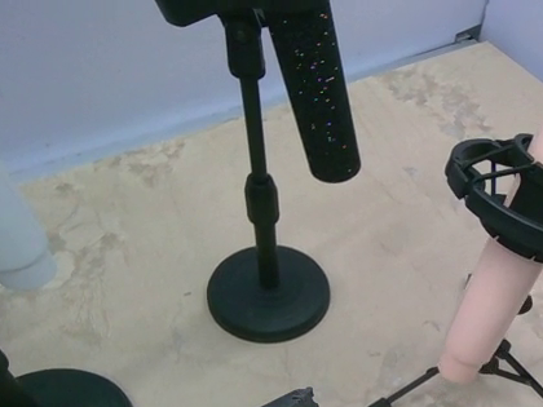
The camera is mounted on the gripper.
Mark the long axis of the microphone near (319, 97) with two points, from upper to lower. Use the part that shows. (295, 3) and (340, 182)
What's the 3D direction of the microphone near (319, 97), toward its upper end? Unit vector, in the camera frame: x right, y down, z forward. x=-0.24, y=-0.71, z=-0.66
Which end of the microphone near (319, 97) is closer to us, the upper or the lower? The upper end.
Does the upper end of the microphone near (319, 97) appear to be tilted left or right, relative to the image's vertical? Left.
